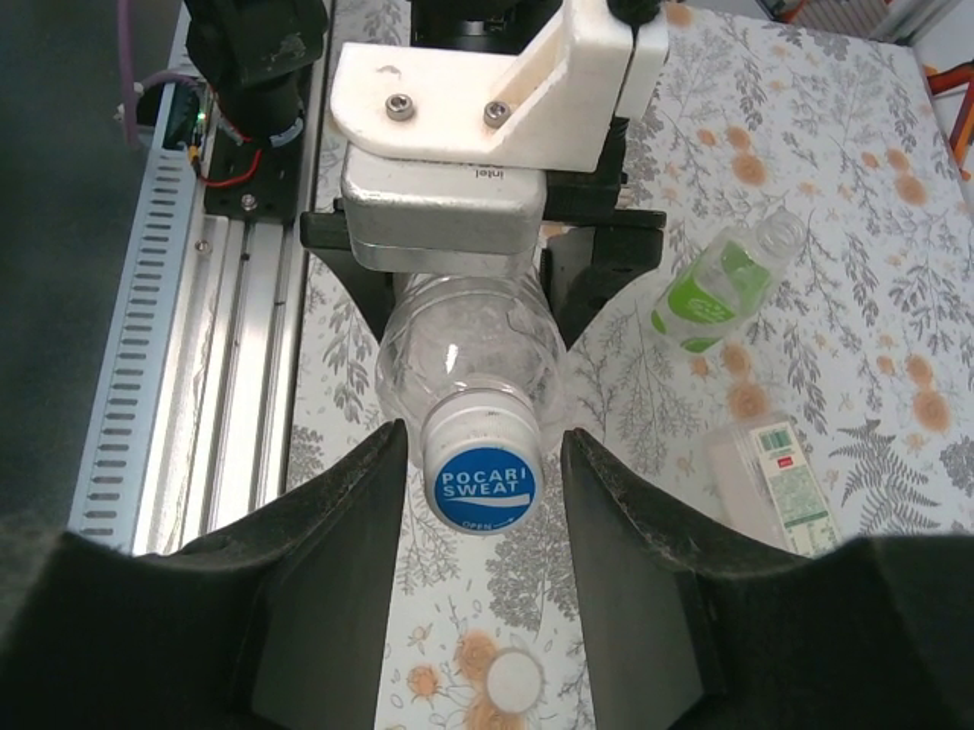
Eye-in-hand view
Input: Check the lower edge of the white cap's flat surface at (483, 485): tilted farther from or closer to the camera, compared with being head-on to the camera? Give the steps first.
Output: Normal (right, down, forward): x=0.04, y=0.42, z=-0.91
Result: farther
